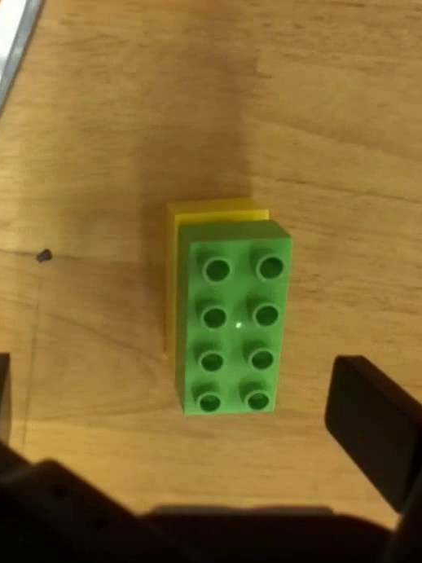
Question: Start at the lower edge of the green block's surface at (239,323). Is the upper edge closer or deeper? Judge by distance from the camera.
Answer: closer

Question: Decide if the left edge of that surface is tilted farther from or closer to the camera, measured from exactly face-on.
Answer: closer to the camera

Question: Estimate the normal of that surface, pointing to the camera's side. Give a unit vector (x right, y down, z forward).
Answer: (0.16, 0.36, -0.92)

